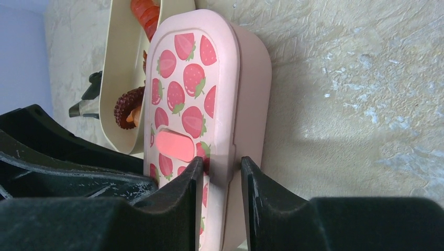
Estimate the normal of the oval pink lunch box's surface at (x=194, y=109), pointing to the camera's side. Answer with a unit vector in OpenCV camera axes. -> x=-0.68, y=0.06, z=-0.73
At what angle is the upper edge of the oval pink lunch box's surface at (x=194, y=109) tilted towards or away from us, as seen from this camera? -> Towards by 1°.
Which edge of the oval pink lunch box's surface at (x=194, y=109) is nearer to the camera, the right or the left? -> Right.
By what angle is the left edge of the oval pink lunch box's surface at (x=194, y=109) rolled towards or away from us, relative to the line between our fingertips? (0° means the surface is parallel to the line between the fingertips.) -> Away by 42°.
